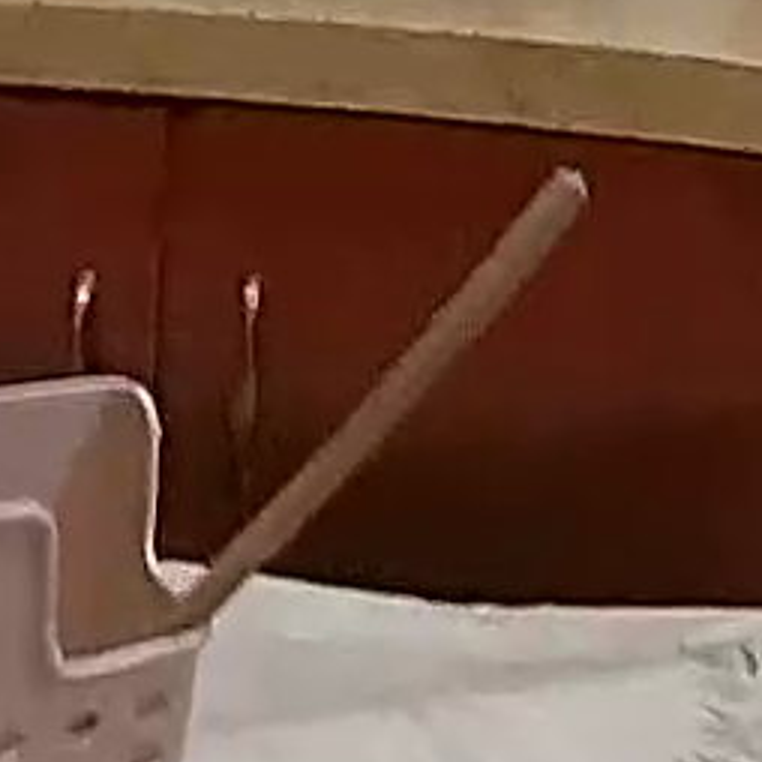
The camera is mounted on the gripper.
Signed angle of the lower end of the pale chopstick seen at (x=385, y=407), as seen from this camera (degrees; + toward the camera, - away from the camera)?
-15
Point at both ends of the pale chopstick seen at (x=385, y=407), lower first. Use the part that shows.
(x=176, y=629) and (x=583, y=177)
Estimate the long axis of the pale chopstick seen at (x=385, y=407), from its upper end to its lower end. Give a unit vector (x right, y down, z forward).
(-0.66, 0.71, 0.24)
